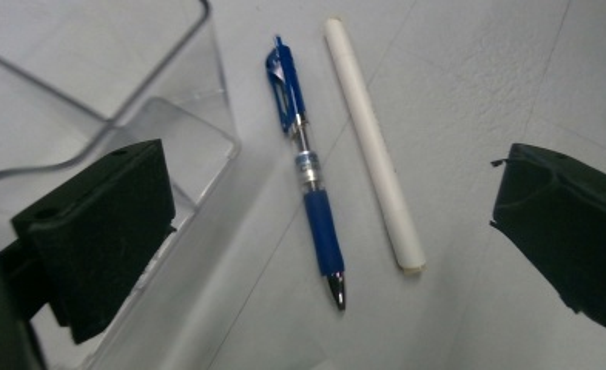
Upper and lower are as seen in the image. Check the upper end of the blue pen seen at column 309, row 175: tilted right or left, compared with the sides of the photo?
Left.
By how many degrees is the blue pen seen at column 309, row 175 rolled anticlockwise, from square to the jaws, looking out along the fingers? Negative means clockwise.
17
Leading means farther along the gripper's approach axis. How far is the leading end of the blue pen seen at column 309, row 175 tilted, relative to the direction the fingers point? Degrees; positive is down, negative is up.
-54
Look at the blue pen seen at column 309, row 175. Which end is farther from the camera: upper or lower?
Upper.
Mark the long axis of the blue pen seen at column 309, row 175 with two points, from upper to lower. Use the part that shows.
column 273, row 38 and column 344, row 309
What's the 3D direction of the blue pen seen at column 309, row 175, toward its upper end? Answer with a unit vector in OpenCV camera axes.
[-0.23, -0.92, 0.32]
